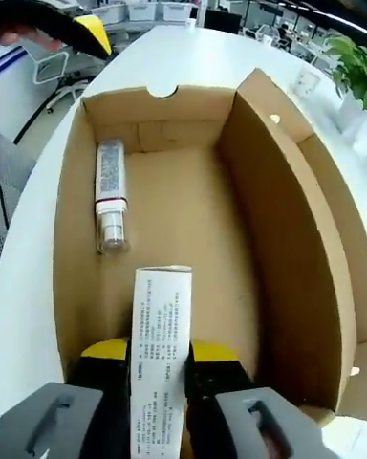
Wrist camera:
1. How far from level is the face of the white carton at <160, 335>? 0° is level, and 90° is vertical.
2°
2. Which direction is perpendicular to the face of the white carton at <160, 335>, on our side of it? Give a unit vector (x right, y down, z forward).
(0.15, -0.41, -0.90)
